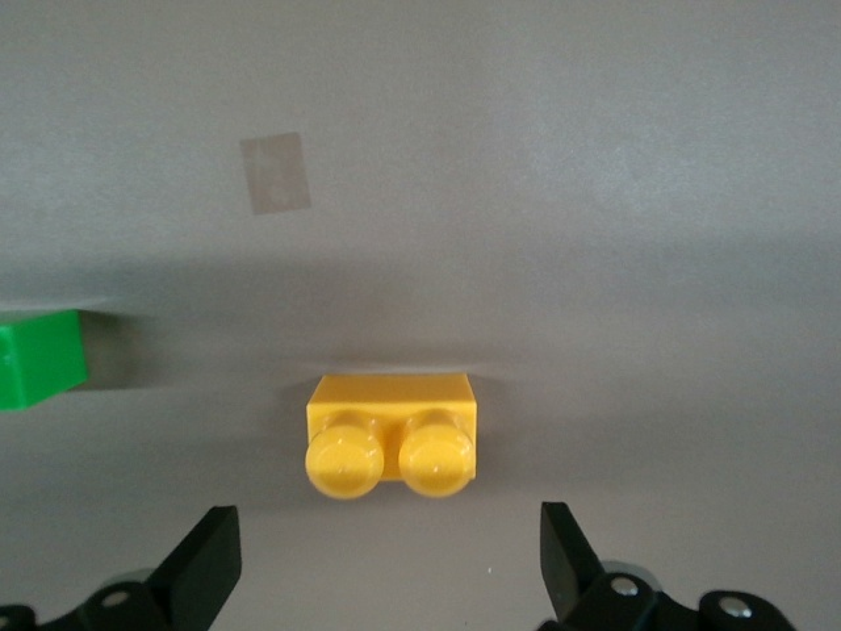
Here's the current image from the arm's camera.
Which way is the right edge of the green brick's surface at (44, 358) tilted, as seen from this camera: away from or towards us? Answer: away
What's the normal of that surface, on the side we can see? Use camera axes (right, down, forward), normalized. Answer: (1.00, -0.06, 0.06)
